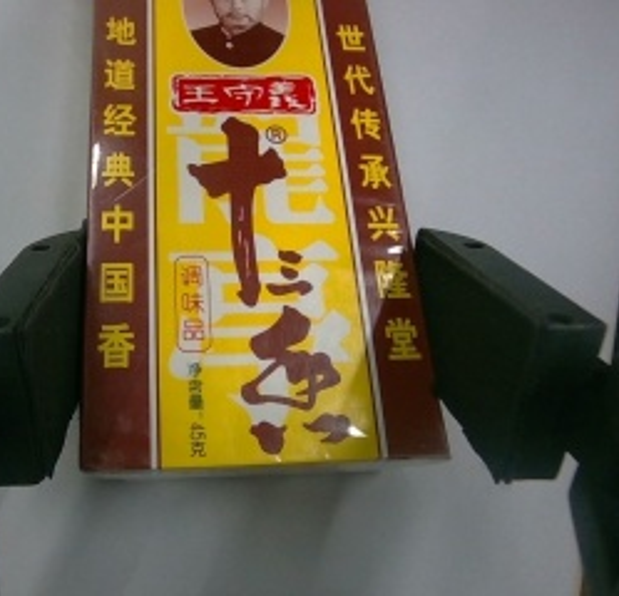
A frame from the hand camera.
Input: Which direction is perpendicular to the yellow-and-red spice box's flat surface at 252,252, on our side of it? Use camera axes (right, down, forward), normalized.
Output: [0.22, -0.30, -0.93]
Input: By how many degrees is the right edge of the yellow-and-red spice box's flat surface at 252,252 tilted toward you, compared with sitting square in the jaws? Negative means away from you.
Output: -4
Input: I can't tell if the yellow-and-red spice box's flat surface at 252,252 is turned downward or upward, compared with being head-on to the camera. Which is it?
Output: upward
